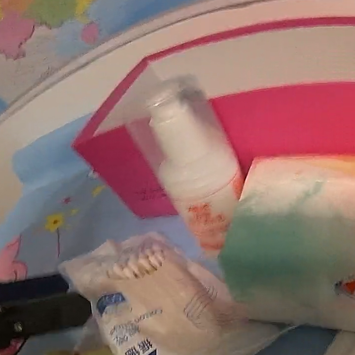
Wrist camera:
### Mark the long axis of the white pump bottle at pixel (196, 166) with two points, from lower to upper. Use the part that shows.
(215, 254) and (172, 80)

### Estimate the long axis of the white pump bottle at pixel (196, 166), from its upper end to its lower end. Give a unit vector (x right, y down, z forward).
x=0.23, y=0.93, z=0.27

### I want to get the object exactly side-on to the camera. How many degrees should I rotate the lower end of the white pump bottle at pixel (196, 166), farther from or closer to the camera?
turn it 16° closer to the camera

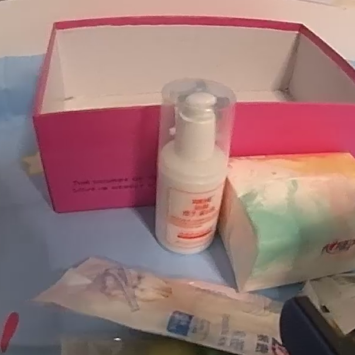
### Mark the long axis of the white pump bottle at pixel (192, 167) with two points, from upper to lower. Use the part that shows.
(200, 79) and (181, 254)

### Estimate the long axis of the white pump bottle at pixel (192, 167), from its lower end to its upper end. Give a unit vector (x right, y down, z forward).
x=0.09, y=-0.88, z=-0.46

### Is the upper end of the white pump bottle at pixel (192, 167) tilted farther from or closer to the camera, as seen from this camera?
closer

